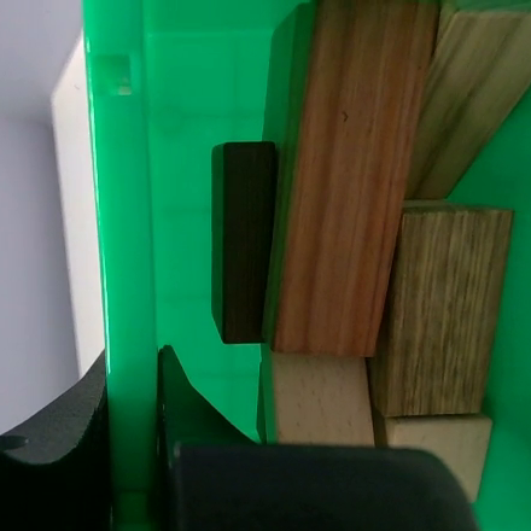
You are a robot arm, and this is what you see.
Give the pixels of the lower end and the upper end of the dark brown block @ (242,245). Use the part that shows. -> (236,343) and (249,142)
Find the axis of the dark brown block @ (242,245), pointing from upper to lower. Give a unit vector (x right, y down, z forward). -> x=-0.07, y=0.99, z=0.14
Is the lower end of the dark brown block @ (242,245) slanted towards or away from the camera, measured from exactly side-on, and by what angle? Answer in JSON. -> {"direction": "away", "degrees": 6}
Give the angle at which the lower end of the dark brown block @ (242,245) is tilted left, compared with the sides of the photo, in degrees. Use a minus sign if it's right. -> 4
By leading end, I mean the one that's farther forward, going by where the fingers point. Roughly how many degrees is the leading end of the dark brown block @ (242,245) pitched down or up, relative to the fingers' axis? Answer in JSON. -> {"direction": "up", "degrees": 51}
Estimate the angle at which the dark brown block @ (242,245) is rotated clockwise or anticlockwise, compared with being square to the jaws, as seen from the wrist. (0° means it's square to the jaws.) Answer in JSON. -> {"direction": "clockwise", "degrees": 2}
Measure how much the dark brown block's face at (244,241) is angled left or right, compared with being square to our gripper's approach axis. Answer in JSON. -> {"direction": "right", "degrees": 2}
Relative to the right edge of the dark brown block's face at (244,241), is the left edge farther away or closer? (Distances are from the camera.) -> closer
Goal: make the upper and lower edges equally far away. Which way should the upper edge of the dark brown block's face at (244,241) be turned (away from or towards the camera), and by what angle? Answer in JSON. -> {"turn": "away", "degrees": 6}
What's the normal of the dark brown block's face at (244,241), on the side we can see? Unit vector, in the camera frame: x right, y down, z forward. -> x=0.22, y=0.15, z=-0.96
